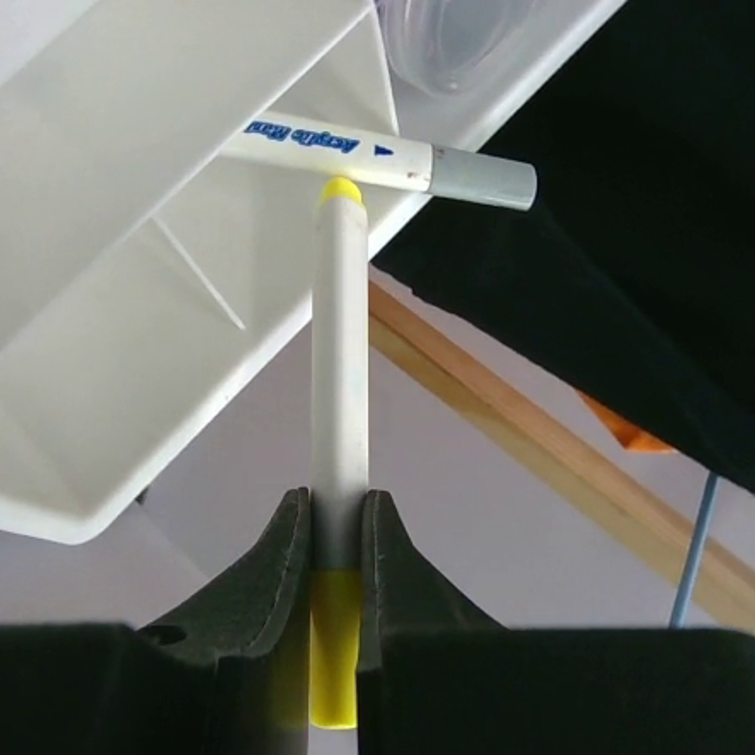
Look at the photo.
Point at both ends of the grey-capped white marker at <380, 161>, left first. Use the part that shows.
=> <222, 129> and <535, 192>
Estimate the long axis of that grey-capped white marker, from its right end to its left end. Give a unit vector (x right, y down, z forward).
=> (-0.95, -0.10, -0.31)
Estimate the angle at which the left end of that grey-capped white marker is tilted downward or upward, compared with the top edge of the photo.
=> up by 11°
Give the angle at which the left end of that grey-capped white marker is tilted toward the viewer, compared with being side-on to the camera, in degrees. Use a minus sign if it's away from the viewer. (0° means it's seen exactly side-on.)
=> 16
